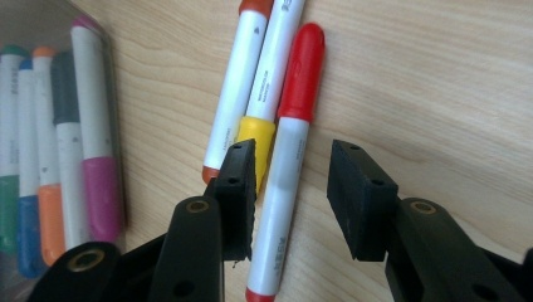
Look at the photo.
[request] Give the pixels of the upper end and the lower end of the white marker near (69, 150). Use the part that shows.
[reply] (62, 51) and (77, 247)
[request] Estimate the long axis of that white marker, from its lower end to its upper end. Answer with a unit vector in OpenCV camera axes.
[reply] [-0.18, -0.97, 0.15]
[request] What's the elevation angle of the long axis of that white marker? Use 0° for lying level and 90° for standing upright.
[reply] 1 degree
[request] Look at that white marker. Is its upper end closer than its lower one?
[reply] no
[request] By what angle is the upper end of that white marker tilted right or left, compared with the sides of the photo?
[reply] 4 degrees left
